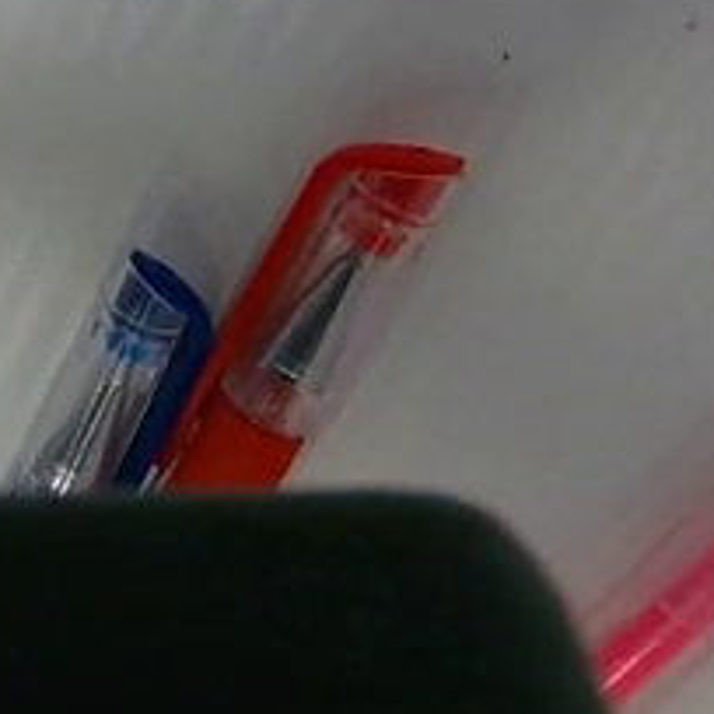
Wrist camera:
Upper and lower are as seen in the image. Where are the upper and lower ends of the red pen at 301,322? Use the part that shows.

398,131 and 204,511

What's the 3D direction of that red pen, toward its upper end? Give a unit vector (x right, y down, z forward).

x=0.44, y=-0.85, z=-0.31

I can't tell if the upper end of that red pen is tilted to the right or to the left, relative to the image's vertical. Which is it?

right

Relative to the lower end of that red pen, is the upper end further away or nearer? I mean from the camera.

nearer

